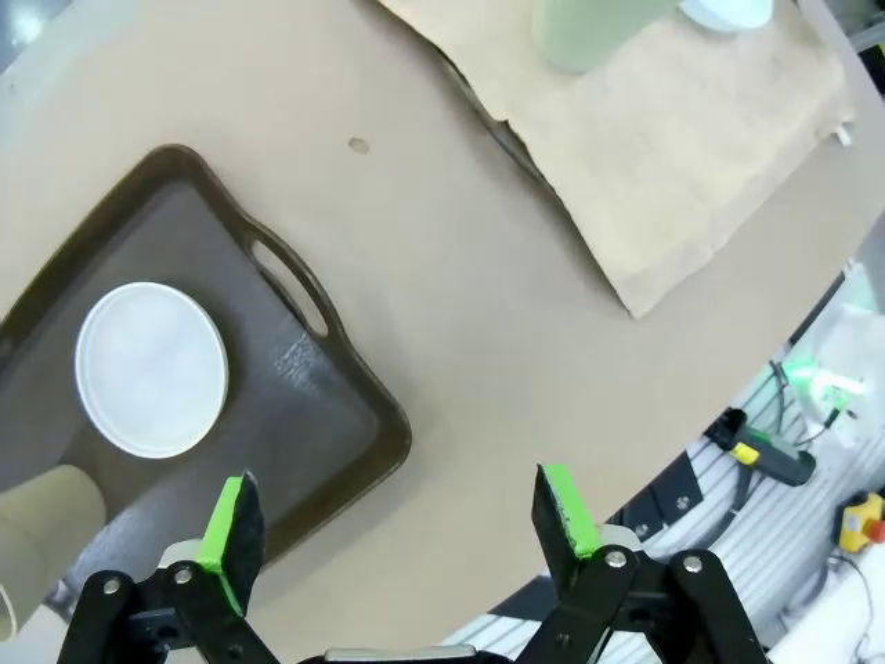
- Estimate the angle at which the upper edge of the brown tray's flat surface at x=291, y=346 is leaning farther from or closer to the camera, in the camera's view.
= closer by 6 degrees
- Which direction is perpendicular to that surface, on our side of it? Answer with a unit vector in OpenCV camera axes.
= (0.12, 0.07, -0.99)
